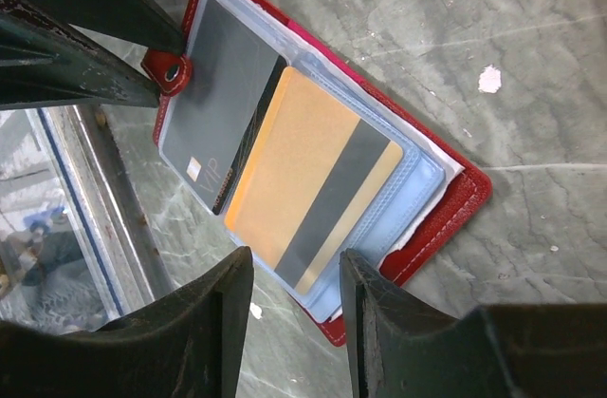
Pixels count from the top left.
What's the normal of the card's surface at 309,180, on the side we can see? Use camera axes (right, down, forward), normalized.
(-0.58, 0.22, -0.78)
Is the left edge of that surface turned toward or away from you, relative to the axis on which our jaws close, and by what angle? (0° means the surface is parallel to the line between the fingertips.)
35 degrees away from me
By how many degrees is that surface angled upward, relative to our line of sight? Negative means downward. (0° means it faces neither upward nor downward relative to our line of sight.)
-13
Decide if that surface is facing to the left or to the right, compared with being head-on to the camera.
to the left
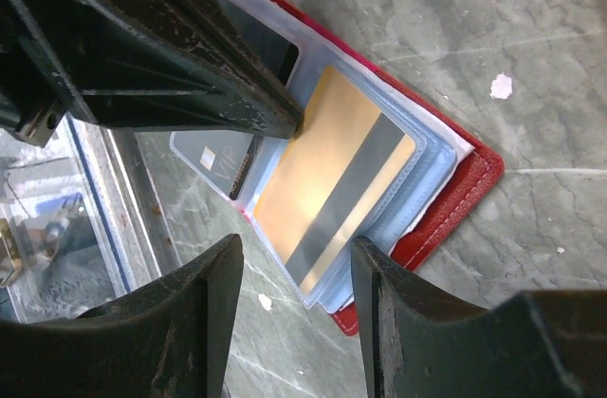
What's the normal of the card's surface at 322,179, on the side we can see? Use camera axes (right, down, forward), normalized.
(-0.70, 0.10, -0.71)
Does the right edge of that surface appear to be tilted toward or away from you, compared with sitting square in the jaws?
toward me
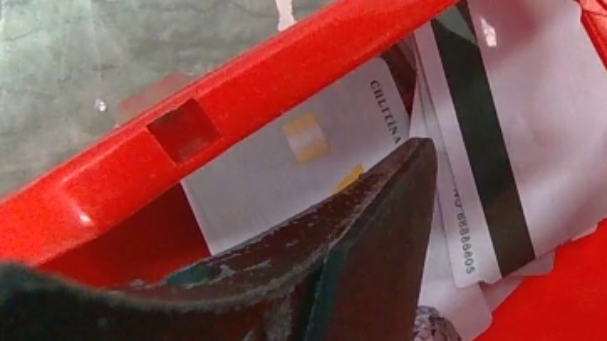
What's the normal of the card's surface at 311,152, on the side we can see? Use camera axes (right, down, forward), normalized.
(0.19, 0.19, -0.96)
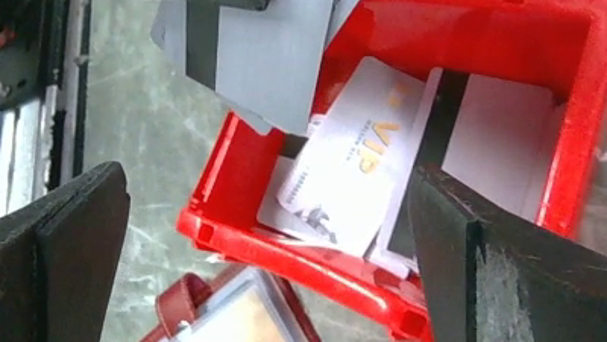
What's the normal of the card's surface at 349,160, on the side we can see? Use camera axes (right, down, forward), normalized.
(-0.51, -0.23, -0.83)
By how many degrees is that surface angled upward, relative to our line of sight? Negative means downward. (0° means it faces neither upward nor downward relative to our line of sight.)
16
